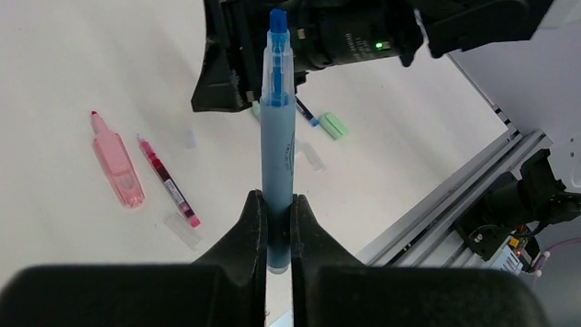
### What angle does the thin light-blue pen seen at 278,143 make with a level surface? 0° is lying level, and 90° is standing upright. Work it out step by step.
Ends: upper 278,9; lower 278,273
Axis, lower to upper (right, down, forward): x=0.02, y=-0.84, z=-0.54
Up: x=0.39, y=-0.44, z=-0.81
Result: 54°

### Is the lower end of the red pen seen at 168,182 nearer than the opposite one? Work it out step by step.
Ends: lower 196,226; upper 138,135
Axis, upper to lower (right, down, forward): x=0.58, y=0.80, z=-0.17
Result: Yes

